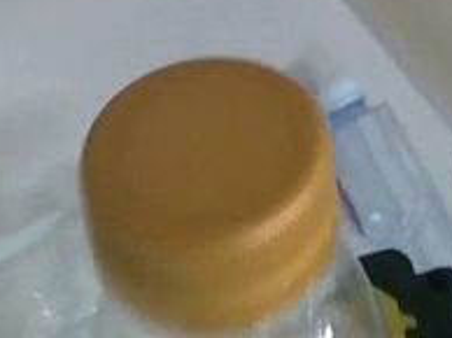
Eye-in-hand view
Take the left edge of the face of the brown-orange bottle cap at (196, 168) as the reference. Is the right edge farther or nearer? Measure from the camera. nearer
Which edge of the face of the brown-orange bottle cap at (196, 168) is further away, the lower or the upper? the upper edge
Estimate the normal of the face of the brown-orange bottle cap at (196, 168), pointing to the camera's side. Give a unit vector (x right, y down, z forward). (-0.09, -0.56, -0.83)
